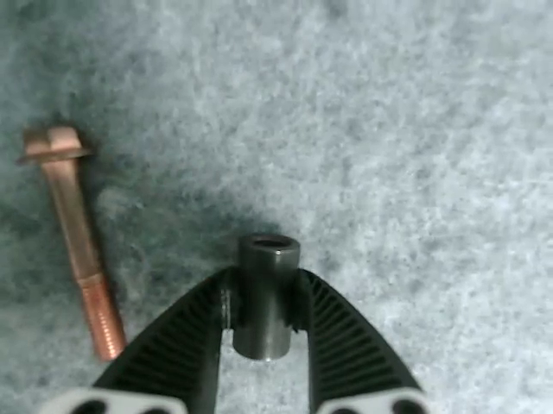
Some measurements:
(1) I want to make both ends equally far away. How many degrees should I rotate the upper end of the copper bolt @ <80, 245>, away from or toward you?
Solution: turn it 10° away from me
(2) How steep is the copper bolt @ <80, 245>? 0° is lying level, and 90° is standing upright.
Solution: 3°
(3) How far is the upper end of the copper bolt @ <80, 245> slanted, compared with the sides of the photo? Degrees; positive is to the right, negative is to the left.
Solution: -16
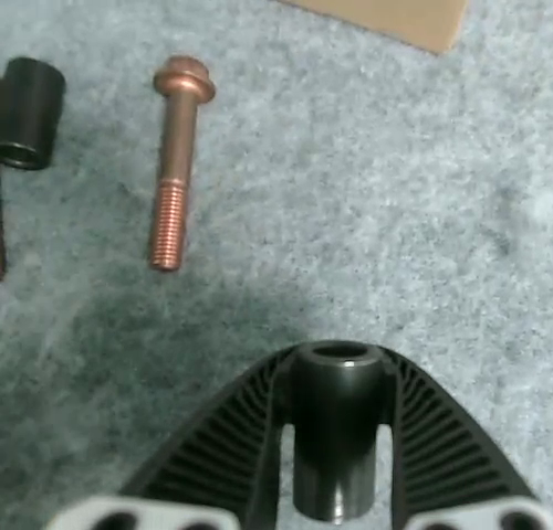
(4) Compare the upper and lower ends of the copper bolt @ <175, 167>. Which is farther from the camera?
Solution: upper
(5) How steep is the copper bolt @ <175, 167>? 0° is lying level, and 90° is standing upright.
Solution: 4°
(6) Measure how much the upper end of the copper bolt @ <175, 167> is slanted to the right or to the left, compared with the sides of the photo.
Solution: 7° right
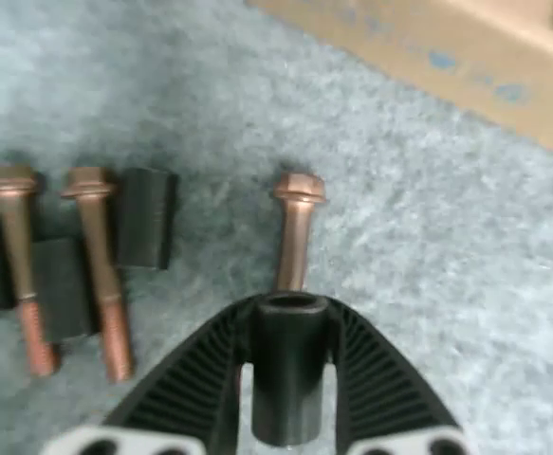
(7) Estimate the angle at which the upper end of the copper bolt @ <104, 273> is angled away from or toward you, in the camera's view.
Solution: 6° toward
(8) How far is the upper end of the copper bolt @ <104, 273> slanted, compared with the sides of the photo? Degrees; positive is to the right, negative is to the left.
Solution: -11
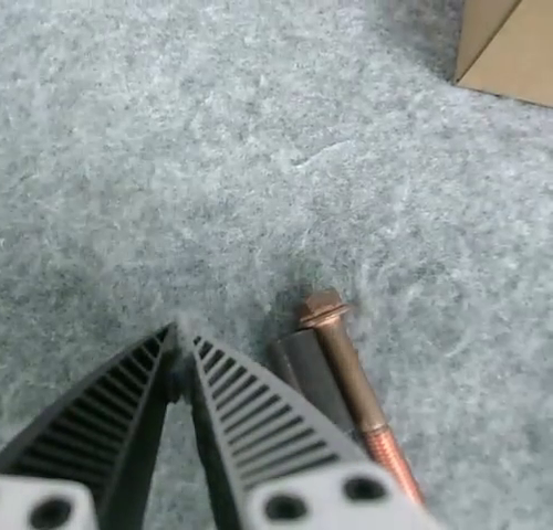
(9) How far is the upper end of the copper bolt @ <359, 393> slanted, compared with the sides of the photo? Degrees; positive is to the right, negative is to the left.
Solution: -25
